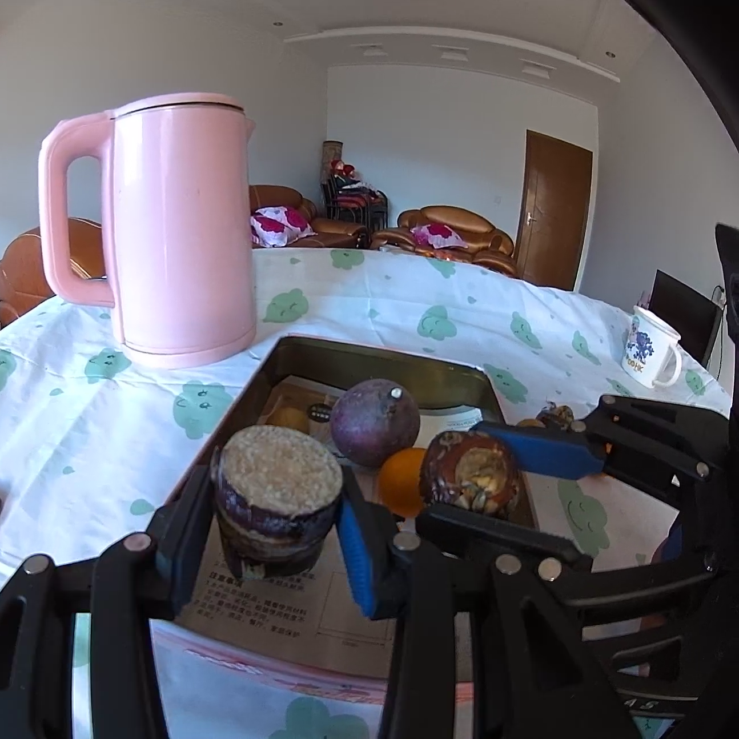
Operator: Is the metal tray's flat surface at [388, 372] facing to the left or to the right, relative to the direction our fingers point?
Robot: to the left
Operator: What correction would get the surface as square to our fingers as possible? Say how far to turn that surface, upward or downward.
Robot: turn it upward by 23°
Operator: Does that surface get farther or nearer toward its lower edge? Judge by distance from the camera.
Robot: farther
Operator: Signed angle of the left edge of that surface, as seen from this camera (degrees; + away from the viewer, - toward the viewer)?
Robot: 4
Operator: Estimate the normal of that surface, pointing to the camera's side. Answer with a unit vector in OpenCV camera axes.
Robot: [-0.11, 0.54, -0.84]
